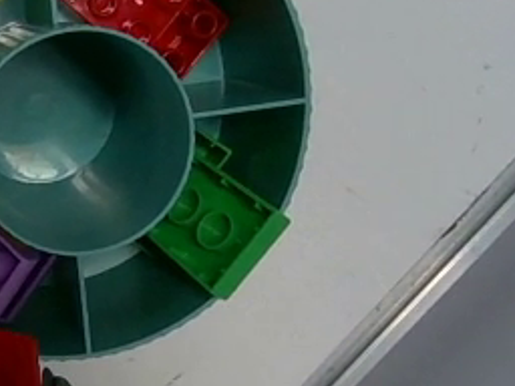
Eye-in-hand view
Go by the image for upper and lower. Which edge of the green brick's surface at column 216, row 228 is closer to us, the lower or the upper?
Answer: lower
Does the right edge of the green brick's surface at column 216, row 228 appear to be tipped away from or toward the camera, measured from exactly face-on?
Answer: toward
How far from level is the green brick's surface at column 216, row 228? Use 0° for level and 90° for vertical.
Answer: 53°
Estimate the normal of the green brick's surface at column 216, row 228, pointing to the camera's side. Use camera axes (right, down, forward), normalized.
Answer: (-0.33, -0.32, -0.89)
